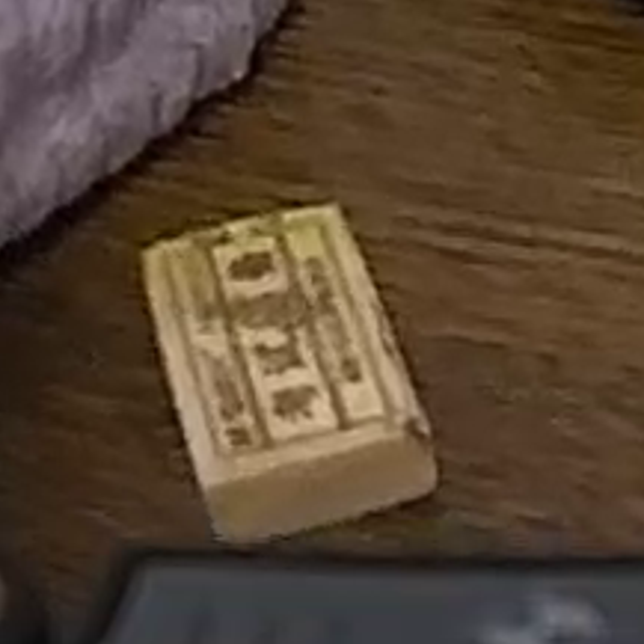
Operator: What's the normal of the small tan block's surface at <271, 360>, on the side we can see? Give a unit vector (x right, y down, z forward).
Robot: x=-0.14, y=-0.66, z=-0.74
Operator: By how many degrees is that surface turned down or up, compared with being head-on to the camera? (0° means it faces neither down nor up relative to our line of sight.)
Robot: Up by 41 degrees.
